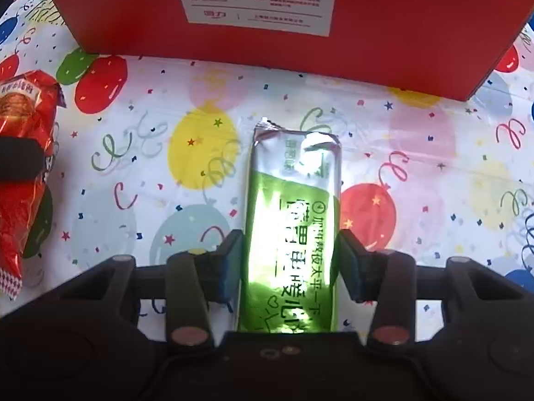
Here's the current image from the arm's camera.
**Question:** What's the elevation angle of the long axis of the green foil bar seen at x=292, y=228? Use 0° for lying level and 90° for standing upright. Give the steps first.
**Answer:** Ends: lower x=289, y=333; upper x=295, y=121
Axis, upper to lower (right, down, forward): [-0.06, 0.96, -0.28]
Up: [-0.05, -0.29, -0.96]
Result: 0 deg.

